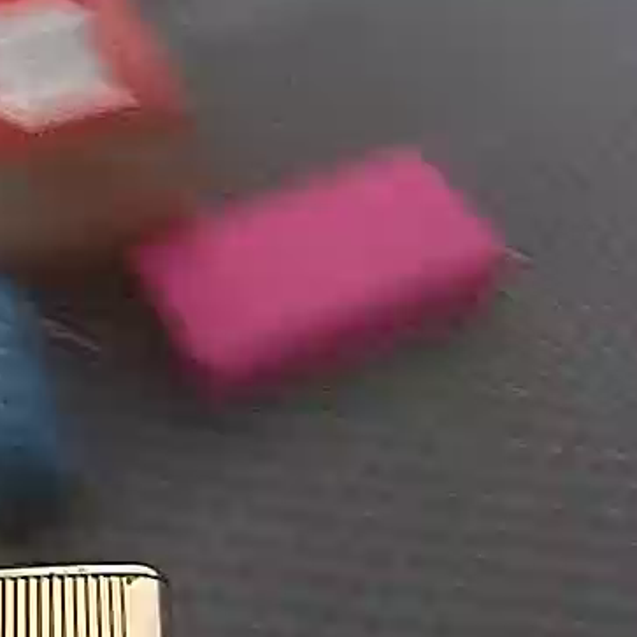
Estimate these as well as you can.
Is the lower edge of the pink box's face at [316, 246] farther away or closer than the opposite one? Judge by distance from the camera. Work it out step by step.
Normal (right, down, forward): (0.01, -0.53, -0.85)
Result: Closer

